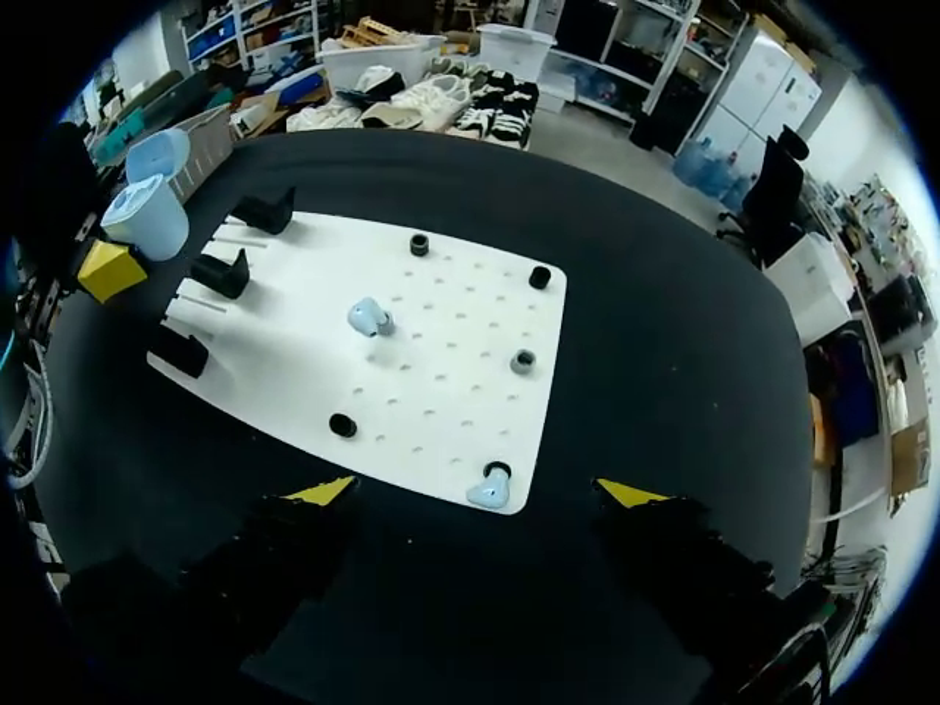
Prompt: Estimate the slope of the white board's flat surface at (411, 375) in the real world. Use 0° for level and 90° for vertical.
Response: 0 degrees

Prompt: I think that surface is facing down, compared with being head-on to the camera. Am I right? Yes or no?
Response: no

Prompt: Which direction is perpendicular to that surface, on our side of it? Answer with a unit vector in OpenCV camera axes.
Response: [0.10, -0.39, -0.92]

